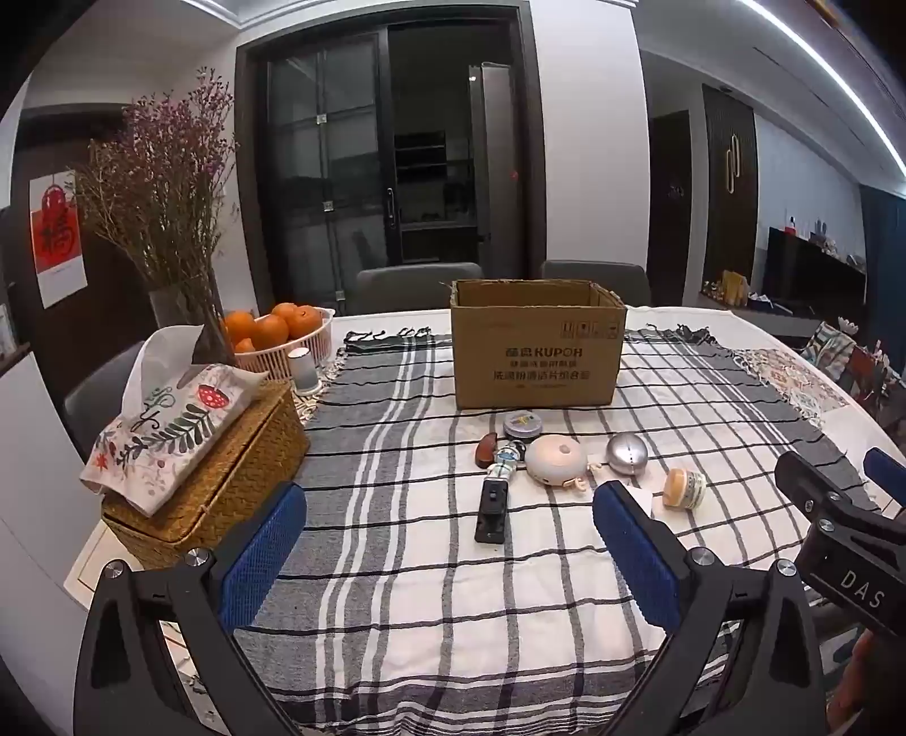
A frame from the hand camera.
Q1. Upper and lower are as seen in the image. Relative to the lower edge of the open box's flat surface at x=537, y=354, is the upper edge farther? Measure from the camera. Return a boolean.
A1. false

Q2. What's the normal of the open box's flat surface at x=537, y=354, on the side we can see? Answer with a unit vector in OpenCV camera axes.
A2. (-0.05, 0.49, -0.87)

